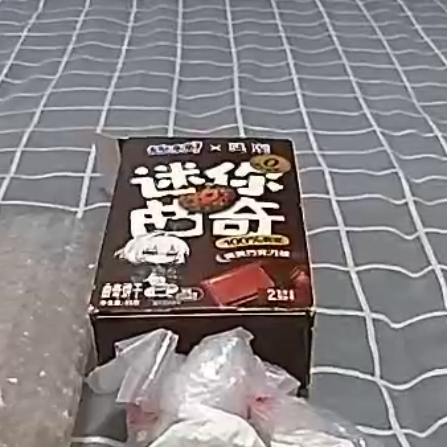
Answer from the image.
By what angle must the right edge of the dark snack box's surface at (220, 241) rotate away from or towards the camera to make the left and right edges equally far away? turn it away from the camera by 1 degree
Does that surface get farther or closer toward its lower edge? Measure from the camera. closer
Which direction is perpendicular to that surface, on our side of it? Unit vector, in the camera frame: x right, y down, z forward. x=-0.01, y=-0.84, z=-0.55
